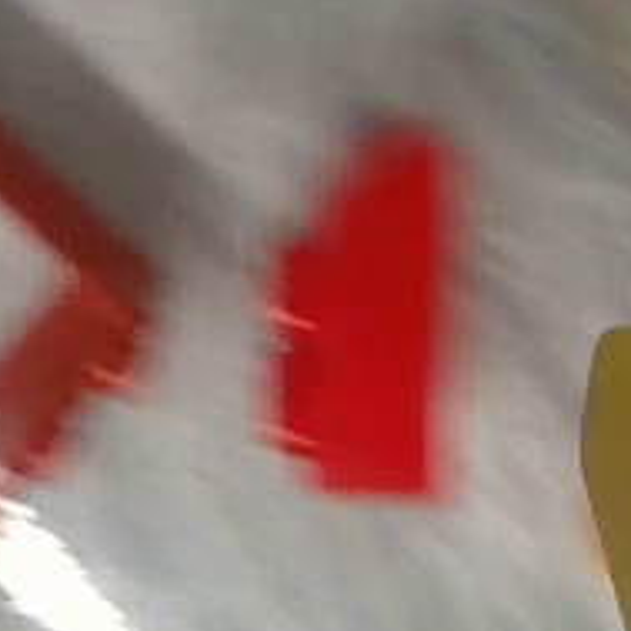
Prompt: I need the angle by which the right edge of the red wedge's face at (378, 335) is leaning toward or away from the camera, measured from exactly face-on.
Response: away from the camera by 3°

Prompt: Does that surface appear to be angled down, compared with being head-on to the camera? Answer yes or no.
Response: yes

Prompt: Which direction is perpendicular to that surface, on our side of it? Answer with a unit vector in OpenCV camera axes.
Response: (0.00, 0.28, -0.96)

